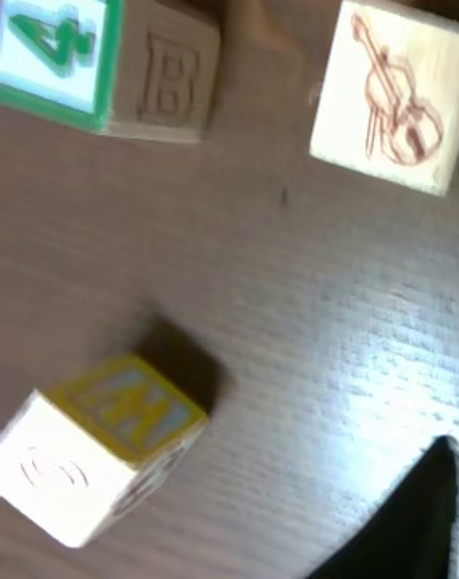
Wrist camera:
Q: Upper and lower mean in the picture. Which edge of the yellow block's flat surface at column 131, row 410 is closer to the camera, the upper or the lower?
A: Lower
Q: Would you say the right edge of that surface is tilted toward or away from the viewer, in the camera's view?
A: Away
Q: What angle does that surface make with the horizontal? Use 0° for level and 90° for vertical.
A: 85°
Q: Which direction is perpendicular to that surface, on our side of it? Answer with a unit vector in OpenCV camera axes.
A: [0.43, -0.71, -0.56]
